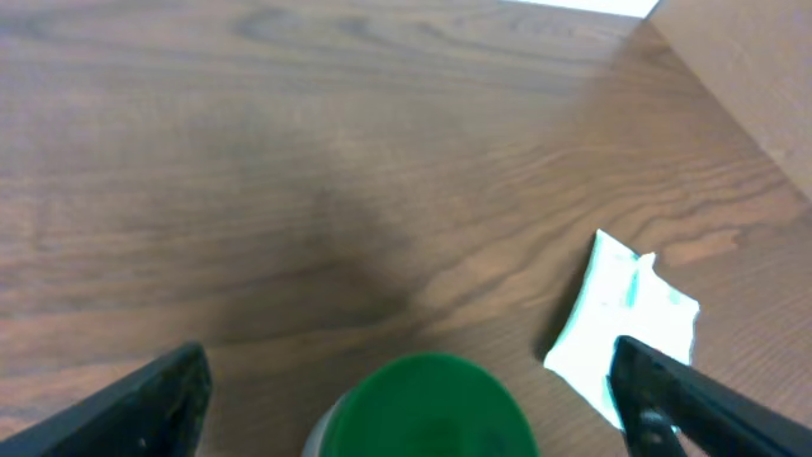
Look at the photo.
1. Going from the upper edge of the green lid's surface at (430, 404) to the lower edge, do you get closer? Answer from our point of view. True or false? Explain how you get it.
Normal (right, down, forward): x=0.31, y=-0.51, z=-0.80
Result: true
